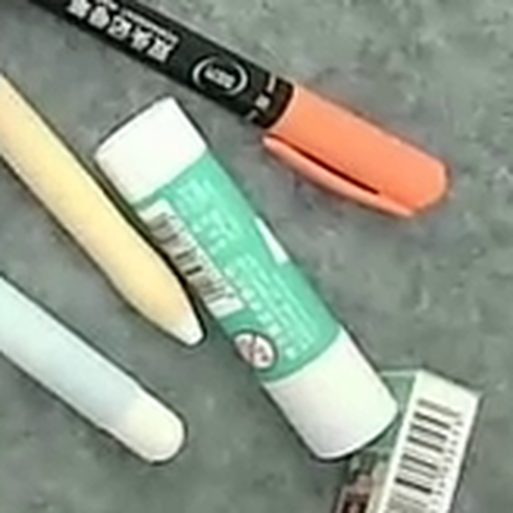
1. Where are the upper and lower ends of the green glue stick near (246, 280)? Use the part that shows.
(128, 120) and (369, 446)
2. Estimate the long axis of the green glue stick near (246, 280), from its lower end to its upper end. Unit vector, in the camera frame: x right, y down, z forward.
(-0.57, -0.80, -0.21)
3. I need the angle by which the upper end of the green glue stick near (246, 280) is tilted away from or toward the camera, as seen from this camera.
toward by 13°
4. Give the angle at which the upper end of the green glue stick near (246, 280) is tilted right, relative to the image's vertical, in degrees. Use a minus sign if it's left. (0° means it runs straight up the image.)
-37
